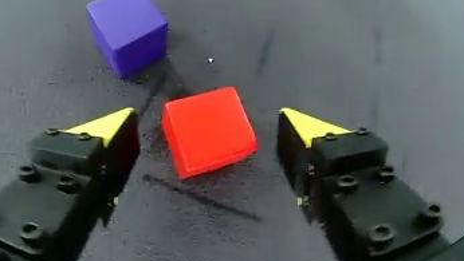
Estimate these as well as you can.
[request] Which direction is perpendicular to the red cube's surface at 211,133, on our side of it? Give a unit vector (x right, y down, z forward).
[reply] [0.24, -0.25, -0.94]
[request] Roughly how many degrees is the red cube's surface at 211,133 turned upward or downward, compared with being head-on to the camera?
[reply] upward by 14°
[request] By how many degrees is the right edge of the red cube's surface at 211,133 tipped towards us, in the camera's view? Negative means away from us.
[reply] -11
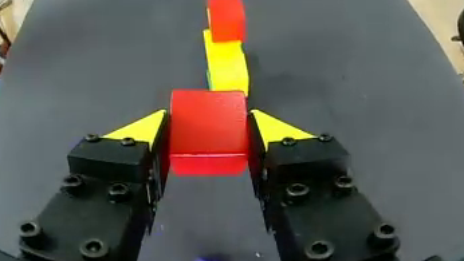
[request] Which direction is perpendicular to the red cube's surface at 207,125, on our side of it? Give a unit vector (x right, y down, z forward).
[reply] [0.04, -0.37, -0.93]
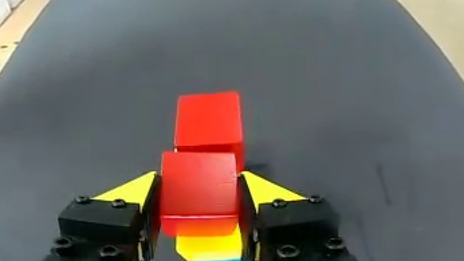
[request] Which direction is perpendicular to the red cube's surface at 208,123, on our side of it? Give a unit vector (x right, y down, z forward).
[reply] [-0.04, -0.54, -0.84]
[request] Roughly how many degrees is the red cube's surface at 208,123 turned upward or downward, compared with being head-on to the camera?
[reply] upward by 34°
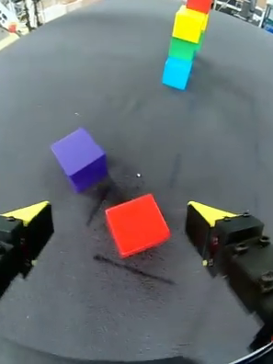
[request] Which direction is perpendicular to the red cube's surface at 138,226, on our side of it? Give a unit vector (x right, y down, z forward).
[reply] [0.08, -0.42, -0.91]
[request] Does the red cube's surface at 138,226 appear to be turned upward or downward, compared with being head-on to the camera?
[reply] upward
